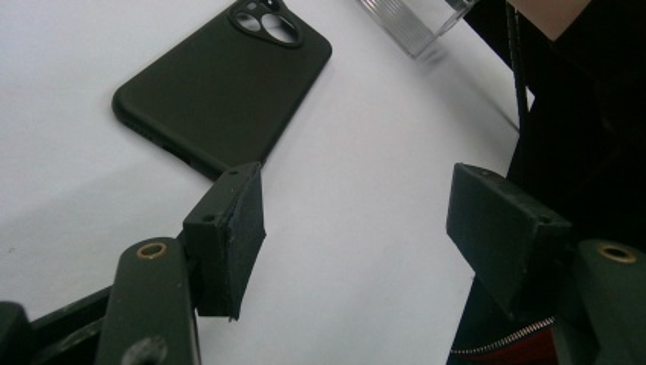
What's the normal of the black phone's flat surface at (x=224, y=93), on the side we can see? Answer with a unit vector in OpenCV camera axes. (0.50, -0.44, -0.75)
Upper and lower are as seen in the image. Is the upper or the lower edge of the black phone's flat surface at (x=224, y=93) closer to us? lower
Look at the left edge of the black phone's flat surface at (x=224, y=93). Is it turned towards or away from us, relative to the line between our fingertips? towards
